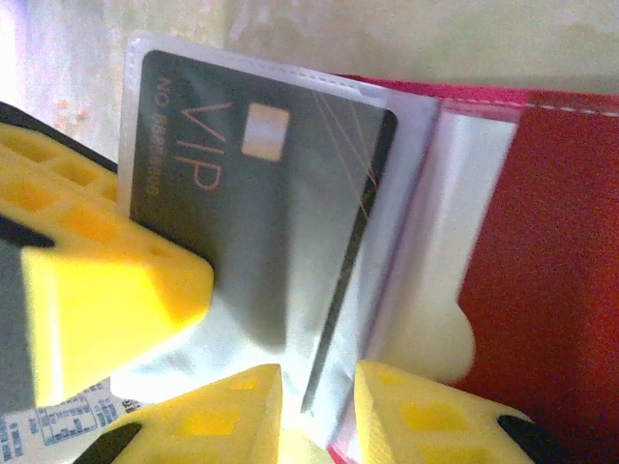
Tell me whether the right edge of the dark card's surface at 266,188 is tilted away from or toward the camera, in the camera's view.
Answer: toward
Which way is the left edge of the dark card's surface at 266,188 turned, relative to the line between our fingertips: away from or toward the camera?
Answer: away
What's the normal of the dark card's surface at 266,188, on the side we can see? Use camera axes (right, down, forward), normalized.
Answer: [-0.16, 0.24, -0.96]
